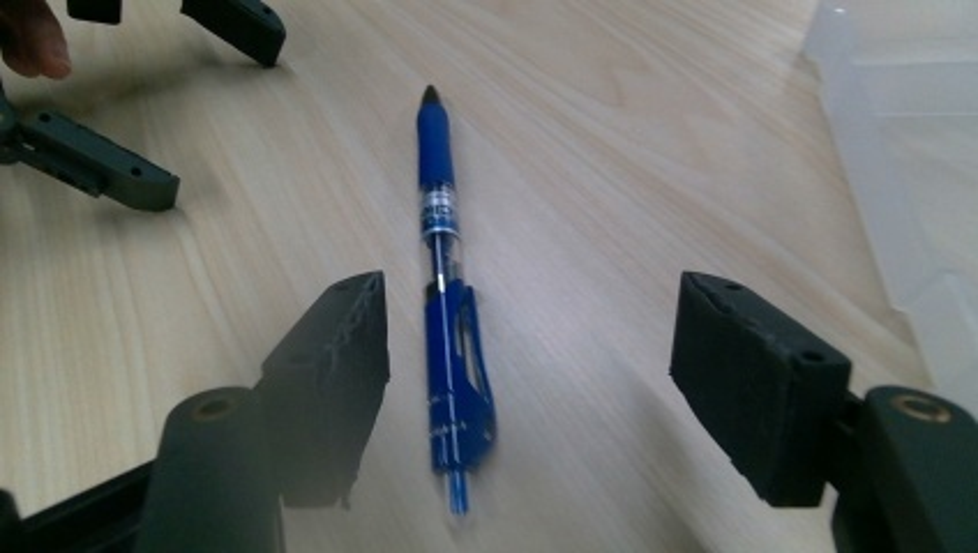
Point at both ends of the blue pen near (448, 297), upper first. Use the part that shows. (427, 86) and (470, 513)
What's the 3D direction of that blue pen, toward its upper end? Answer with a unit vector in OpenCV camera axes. x=-0.13, y=-0.83, z=0.54
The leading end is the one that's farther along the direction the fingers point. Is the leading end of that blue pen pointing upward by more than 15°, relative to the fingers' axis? Yes
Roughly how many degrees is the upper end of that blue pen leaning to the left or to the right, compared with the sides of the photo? To the left by 6°
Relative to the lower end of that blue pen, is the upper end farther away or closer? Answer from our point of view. Farther away
